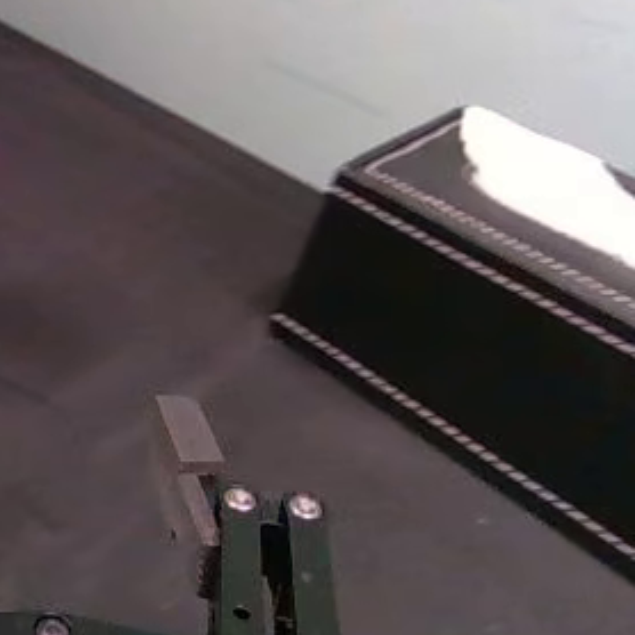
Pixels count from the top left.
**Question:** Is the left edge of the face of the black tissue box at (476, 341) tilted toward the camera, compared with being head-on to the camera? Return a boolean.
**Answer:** false

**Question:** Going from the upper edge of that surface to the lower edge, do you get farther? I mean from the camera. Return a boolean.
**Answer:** true

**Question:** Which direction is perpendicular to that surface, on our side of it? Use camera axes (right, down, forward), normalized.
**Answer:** (-0.50, 0.37, -0.78)

